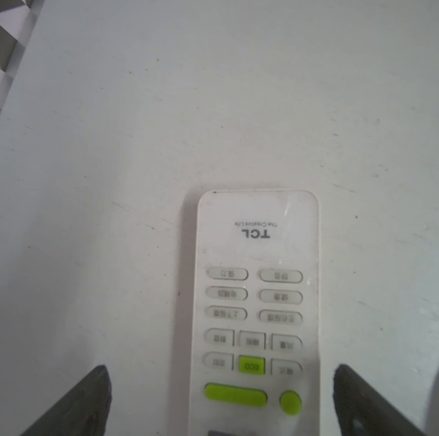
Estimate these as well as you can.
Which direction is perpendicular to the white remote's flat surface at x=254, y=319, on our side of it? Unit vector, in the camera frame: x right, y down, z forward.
[-0.20, -0.19, -0.96]
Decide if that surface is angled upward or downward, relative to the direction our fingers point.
Up.
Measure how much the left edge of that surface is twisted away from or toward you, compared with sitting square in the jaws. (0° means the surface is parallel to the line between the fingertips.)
Away by 13°.
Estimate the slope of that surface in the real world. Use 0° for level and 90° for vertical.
0°.
